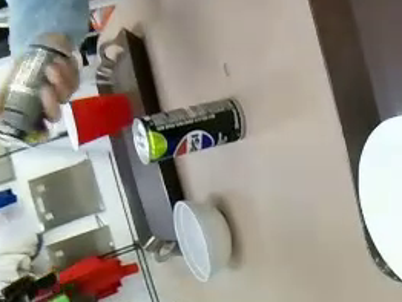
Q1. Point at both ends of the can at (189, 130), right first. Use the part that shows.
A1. (244, 119) and (134, 143)

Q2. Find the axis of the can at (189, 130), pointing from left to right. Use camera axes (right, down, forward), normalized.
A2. x=0.91, y=-0.21, z=0.35

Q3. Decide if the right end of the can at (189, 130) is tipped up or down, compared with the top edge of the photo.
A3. Up.

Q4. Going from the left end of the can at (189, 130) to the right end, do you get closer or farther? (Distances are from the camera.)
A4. Farther.

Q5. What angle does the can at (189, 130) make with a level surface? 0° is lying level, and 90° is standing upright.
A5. 88°.

